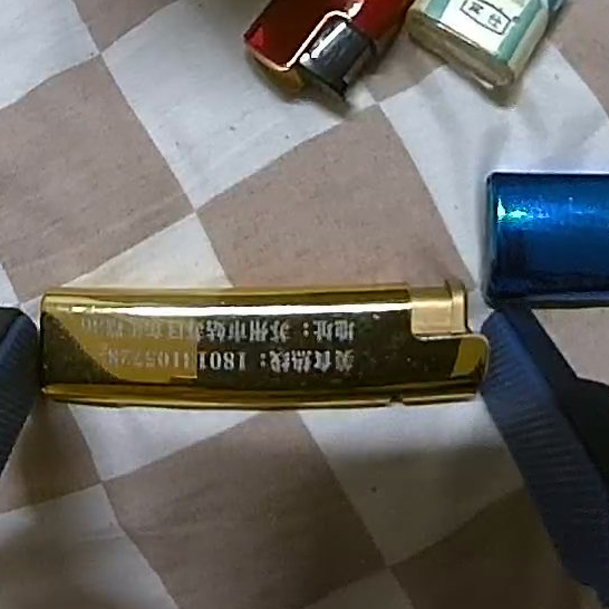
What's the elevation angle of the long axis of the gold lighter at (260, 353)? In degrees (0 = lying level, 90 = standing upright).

1°.

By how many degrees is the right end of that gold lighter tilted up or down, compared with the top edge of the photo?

0°.

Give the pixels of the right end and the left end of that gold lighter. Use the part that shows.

(484, 345) and (37, 345)

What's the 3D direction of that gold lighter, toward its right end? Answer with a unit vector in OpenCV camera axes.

(1.00, -0.01, -0.03)

